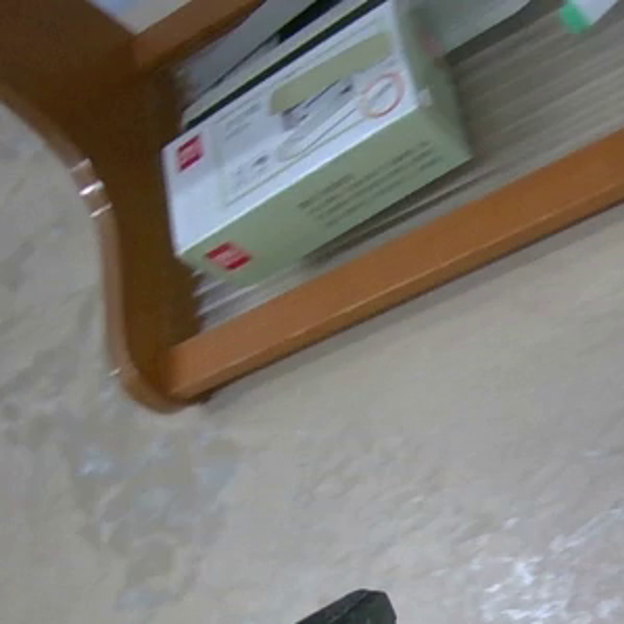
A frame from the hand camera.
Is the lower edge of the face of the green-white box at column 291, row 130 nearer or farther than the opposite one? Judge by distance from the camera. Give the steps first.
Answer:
Normal (right, down, forward): [-0.65, -0.39, -0.65]
Result: nearer
